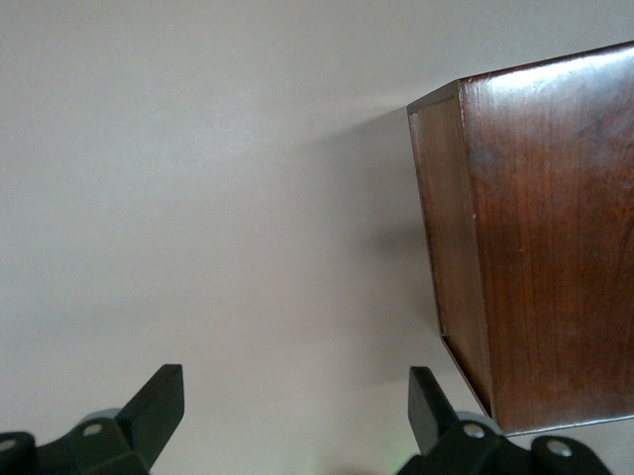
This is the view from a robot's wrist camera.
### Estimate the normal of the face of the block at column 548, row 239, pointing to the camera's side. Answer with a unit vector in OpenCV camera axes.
[-0.03, 0.22, -0.97]

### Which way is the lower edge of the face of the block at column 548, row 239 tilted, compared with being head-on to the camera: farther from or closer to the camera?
farther from the camera

